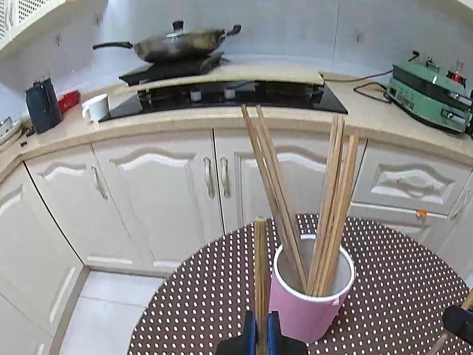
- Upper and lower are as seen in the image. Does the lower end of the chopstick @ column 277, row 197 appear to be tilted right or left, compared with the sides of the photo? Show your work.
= Ends: lower column 302, row 292; upper column 248, row 103
Result: right
